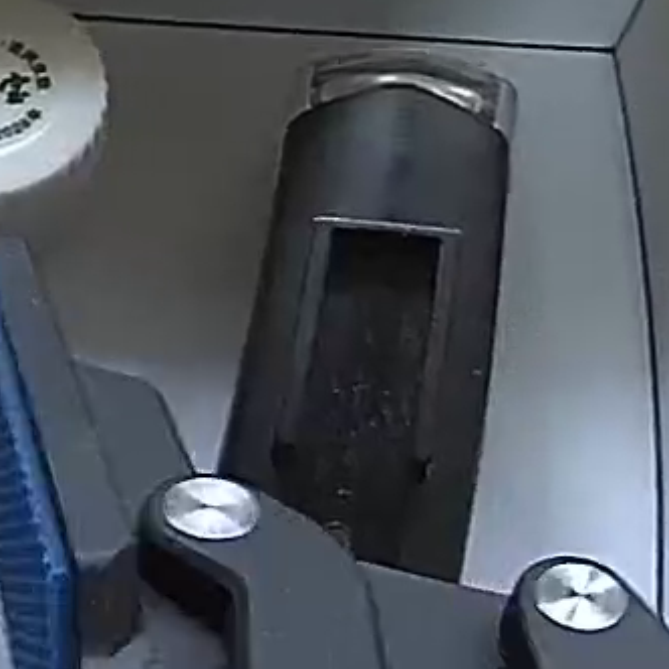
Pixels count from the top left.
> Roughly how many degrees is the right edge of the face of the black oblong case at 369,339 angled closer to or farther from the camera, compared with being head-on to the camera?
8 degrees farther
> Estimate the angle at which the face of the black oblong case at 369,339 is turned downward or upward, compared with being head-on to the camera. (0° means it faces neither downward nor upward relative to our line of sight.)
19 degrees up
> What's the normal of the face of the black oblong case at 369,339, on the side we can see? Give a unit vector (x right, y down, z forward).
(0.11, -0.33, -0.94)
